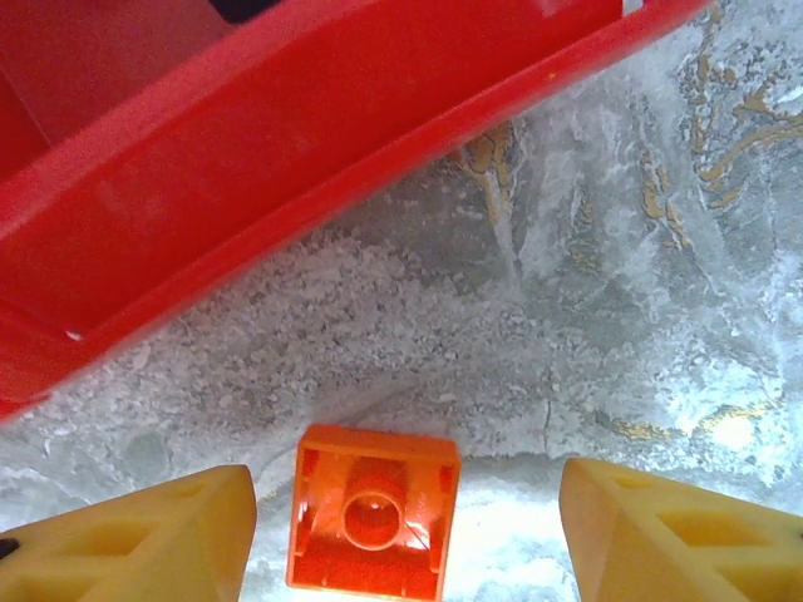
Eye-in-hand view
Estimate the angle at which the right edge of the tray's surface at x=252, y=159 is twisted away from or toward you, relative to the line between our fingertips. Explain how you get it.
Normal (right, down, forward): (0.41, 0.76, -0.51)
Line between the fingertips: (1.00, -0.02, -0.01)
Result: 24 deg away
